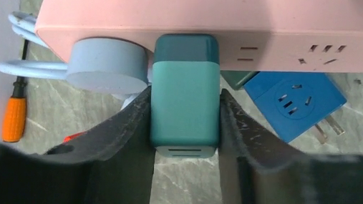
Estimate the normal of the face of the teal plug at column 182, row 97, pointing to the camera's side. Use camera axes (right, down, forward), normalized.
(-0.12, -0.23, -0.97)
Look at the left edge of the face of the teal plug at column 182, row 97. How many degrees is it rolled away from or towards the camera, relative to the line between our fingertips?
3 degrees away
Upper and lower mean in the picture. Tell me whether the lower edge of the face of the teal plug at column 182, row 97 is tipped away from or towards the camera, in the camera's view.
towards
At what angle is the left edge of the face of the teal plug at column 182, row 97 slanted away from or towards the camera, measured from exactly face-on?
7 degrees away
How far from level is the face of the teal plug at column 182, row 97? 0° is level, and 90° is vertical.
28 degrees
